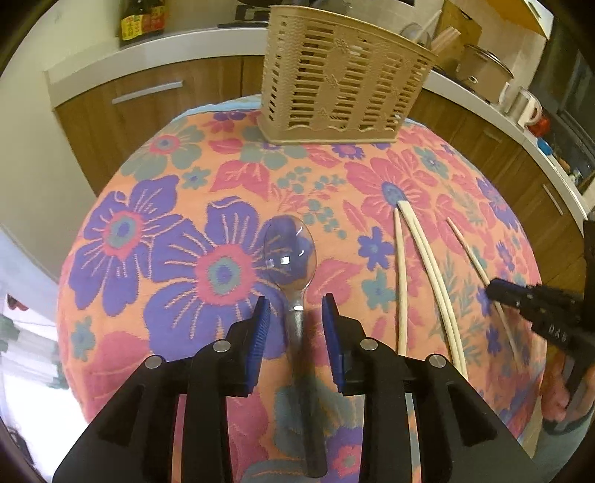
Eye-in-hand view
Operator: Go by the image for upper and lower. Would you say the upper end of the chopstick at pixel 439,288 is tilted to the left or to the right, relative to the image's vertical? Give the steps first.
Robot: Ends: upper 402,199; lower 462,380
Result: left
